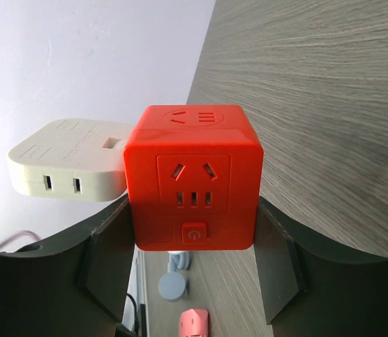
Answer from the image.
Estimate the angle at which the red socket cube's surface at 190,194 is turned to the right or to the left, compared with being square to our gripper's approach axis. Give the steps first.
Normal (right, down, forward): x=0.00, y=0.45, z=-0.90
Fingers: x=0.02, y=-0.77, z=0.64
Result: 1 degree right

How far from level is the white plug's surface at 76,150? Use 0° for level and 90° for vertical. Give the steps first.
Normal (right, down, forward): x=0.10, y=-0.88, z=-0.46
Up: x=-0.94, y=-0.20, z=-0.28
Result: 77 degrees

